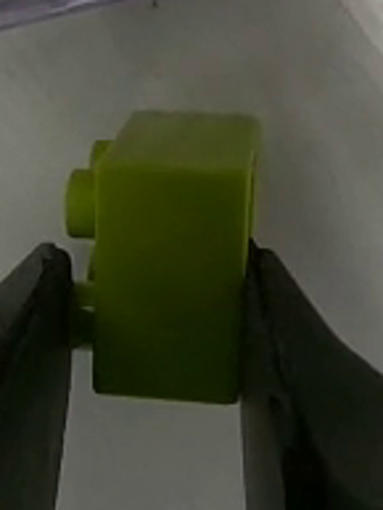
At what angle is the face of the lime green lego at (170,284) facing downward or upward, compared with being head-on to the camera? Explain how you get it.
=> Normal (right, down, forward): x=-0.15, y=0.32, z=-0.94
Result: Downward by 21°.
